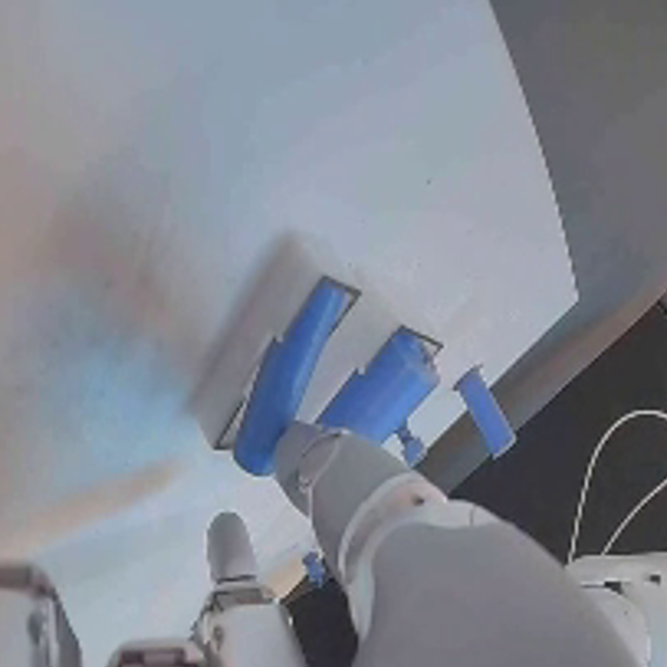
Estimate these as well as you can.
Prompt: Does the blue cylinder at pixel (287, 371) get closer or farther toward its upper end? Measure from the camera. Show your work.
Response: Ends: upper (338, 280); lower (239, 463)
Axis, lower to upper (right, down, forward): [0.56, -0.78, -0.28]
Result: Closer

